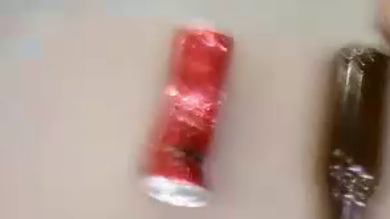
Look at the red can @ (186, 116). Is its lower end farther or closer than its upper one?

closer

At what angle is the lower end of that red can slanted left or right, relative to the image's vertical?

left by 11 deg

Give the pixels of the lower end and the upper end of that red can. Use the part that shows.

(171, 205) and (207, 28)

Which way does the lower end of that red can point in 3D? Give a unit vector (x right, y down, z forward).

[-0.16, 0.93, -0.34]

